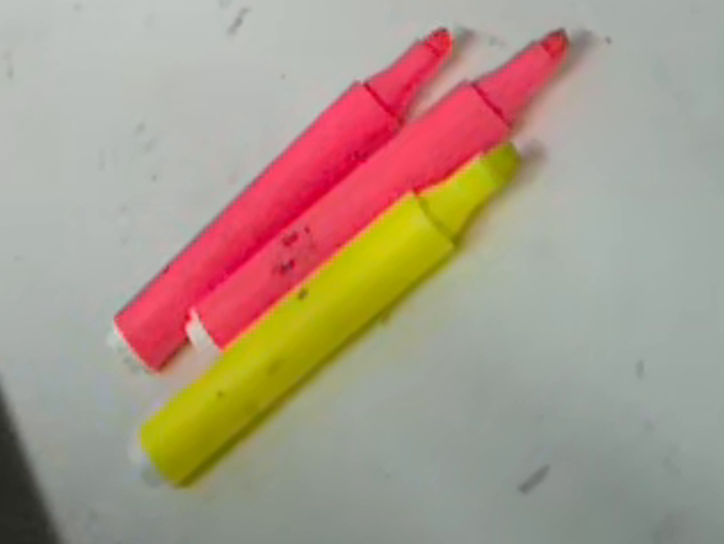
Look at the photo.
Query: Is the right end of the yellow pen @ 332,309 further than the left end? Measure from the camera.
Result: No
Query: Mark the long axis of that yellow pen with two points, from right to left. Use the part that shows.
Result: 513,149 and 150,469
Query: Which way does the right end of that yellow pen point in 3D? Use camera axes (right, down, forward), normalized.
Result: (0.77, -0.63, -0.12)
